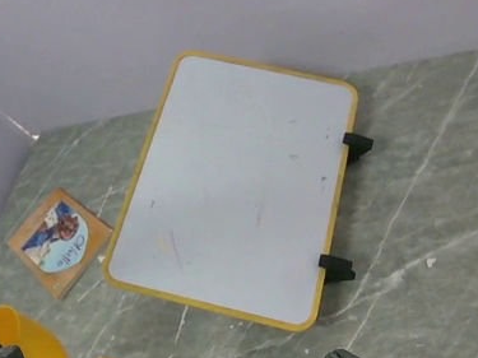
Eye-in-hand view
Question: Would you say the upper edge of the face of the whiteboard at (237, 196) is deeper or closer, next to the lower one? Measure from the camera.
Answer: deeper

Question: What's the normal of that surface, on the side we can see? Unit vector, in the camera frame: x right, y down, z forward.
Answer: (0.08, -0.53, -0.84)

